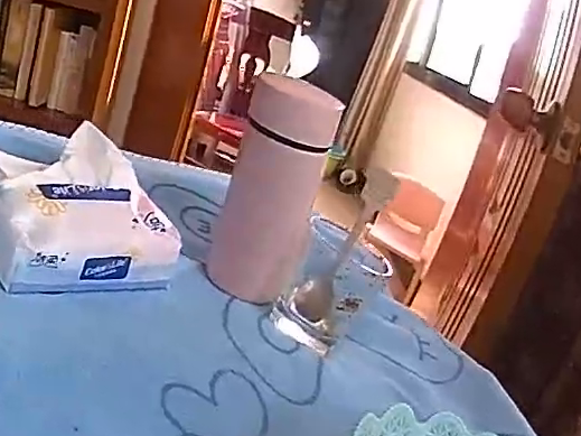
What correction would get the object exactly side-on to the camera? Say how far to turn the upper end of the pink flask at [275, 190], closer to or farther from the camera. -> Turn it 19 deg farther from the camera
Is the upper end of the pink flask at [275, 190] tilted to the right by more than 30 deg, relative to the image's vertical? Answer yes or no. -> No
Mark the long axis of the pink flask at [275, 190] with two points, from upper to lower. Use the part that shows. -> [300, 80] and [244, 299]
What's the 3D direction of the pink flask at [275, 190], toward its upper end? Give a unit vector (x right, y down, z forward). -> [0.29, -0.89, -0.35]
